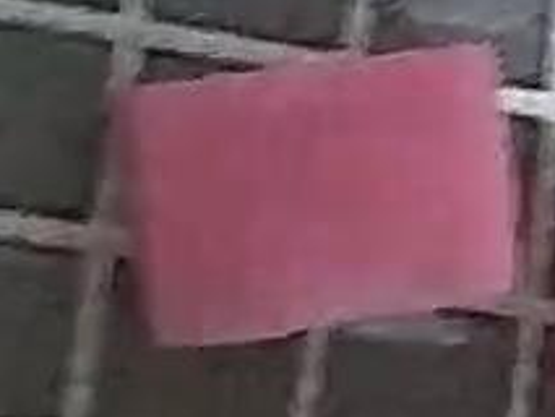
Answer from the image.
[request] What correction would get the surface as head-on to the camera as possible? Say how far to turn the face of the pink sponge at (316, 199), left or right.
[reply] Turn it left by 13°
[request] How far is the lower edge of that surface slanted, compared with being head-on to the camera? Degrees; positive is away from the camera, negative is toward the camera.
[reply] 1
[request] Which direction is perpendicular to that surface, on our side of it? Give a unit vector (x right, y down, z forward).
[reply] (0.20, 0.02, -0.98)
